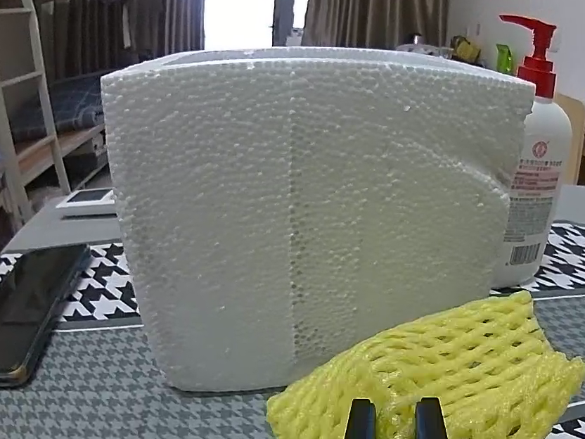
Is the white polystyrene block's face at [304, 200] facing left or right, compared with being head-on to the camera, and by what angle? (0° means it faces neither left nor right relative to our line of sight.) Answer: 6 deg right.
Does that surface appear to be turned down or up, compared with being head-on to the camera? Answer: Down.
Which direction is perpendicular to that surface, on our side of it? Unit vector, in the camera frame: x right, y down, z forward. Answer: (0.08, 0.42, -0.90)
